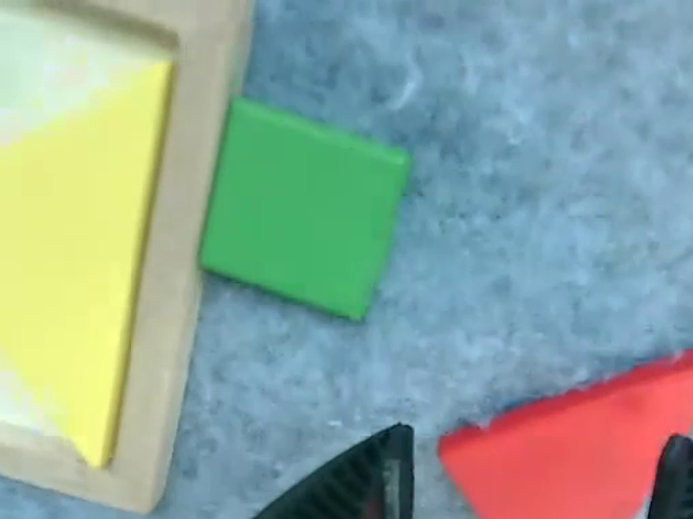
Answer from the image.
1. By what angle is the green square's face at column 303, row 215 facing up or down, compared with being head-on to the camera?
Down by 8°
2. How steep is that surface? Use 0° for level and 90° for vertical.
3°
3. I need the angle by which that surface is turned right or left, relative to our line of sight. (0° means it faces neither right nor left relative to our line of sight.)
Left by 17°
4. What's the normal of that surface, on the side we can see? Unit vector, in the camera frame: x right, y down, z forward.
x=-0.23, y=0.20, z=-0.95
